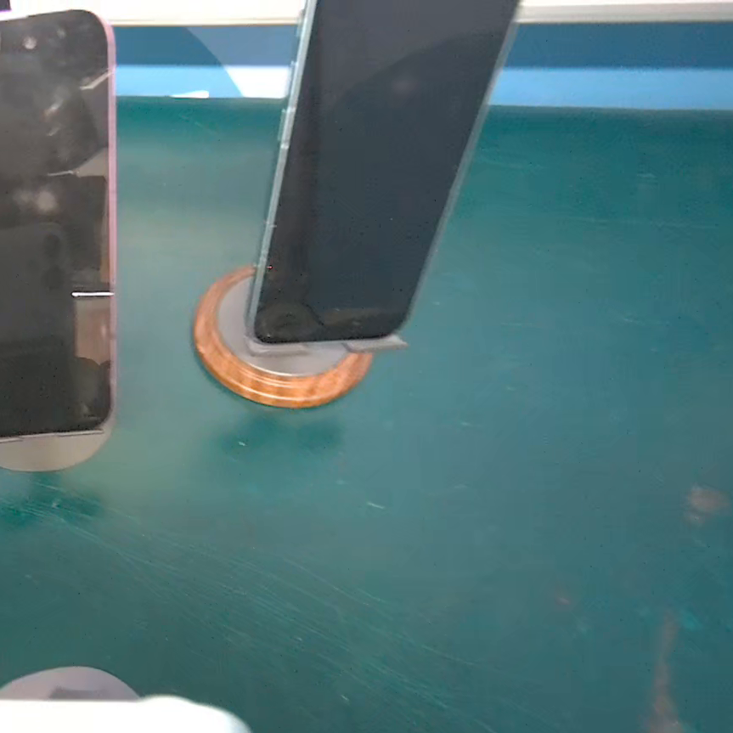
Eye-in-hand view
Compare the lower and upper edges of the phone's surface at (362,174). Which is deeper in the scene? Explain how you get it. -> Normal (right, down, forward): x=0.42, y=0.49, z=-0.76
Result: lower
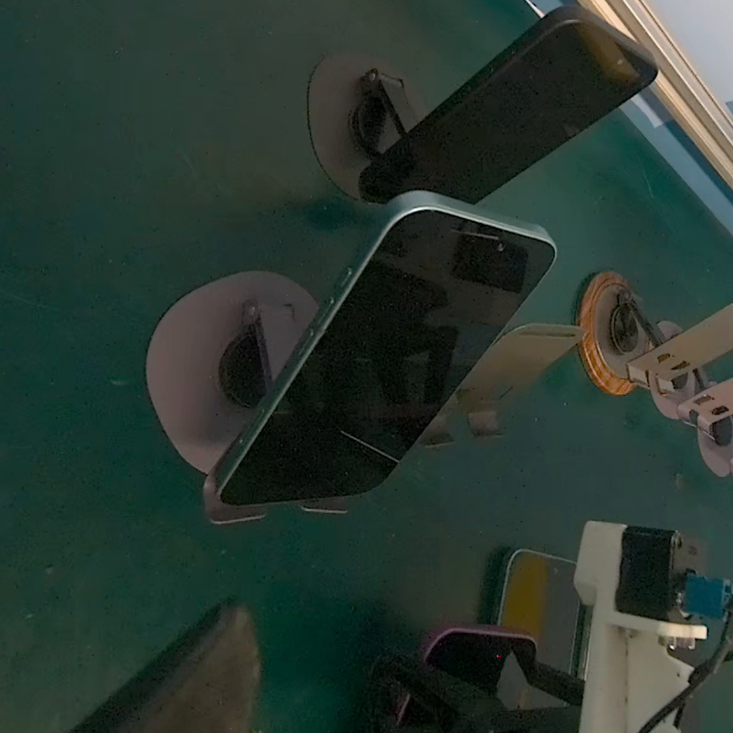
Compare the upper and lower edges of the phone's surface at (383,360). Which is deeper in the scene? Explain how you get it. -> Normal (right, down, forward): x=0.24, y=0.76, z=-0.61
Result: lower
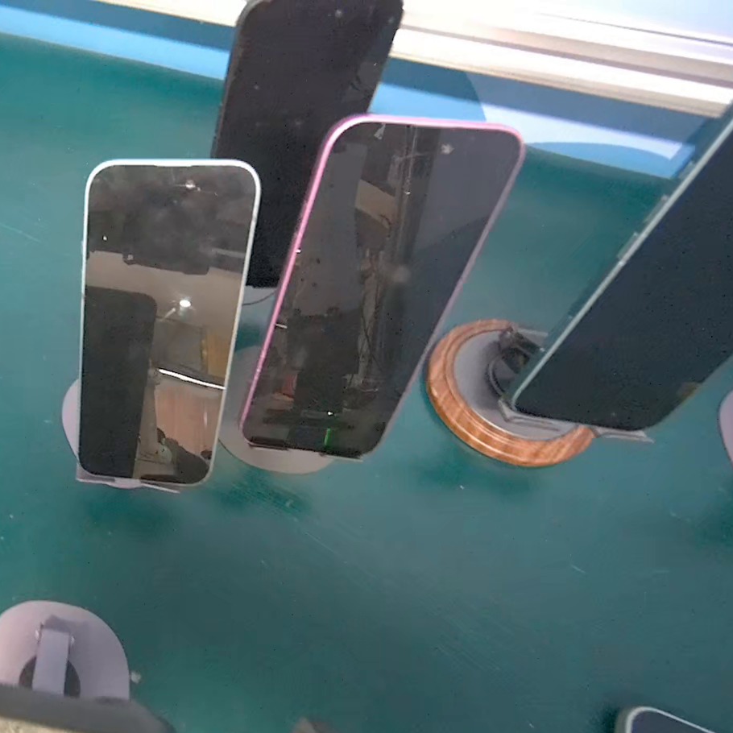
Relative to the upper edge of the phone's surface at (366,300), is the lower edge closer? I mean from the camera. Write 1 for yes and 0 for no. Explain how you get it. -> Normal (right, down, forward): x=0.31, y=0.48, z=-0.82
Result: 0
